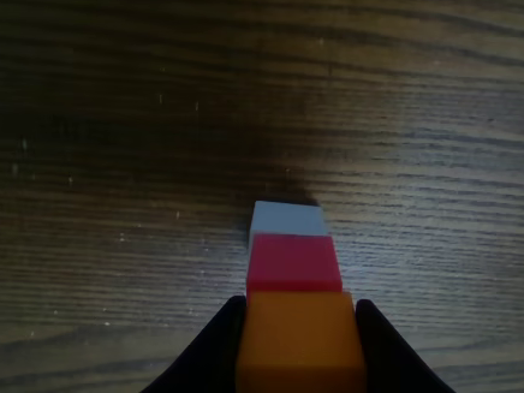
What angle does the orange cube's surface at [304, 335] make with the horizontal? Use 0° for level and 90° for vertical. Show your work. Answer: Normal (right, down, forward): (-0.04, -0.90, -0.44)
Up: (-0.04, 0.33, -0.94)
Result: 83 deg.
